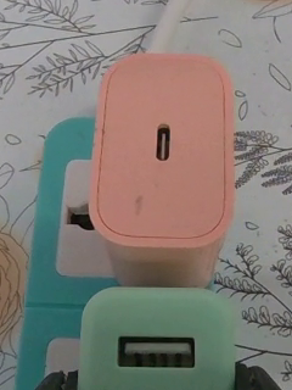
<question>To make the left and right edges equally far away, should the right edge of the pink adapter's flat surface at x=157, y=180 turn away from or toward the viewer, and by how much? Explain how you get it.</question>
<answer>Normal (right, down, forward): x=-0.03, y=-0.36, z=-0.93
Result: turn it away from the viewer by 1°</answer>
